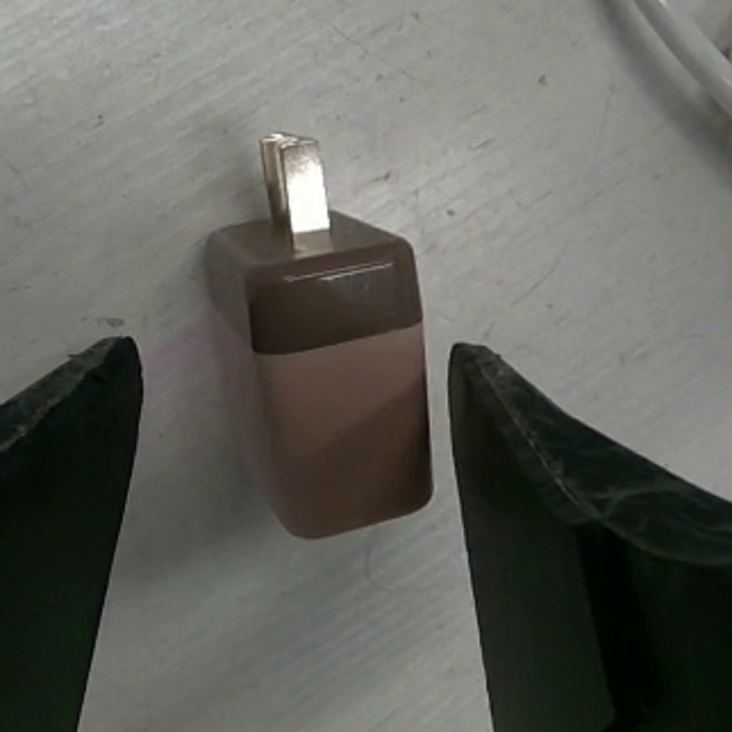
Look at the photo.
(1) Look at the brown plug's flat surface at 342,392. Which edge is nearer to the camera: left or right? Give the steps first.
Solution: Normal (right, down, forward): [0.29, 0.30, -0.91]
Result: left
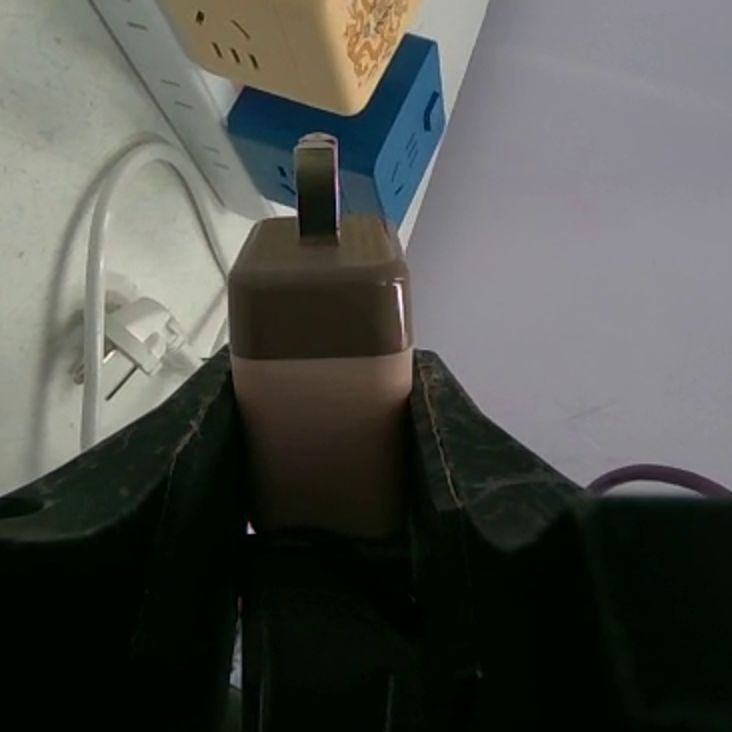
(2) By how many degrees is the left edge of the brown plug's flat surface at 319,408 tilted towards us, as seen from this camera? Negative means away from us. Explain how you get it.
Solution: Normal (right, down, forward): [-0.03, 0.40, -0.91]
Result: -5
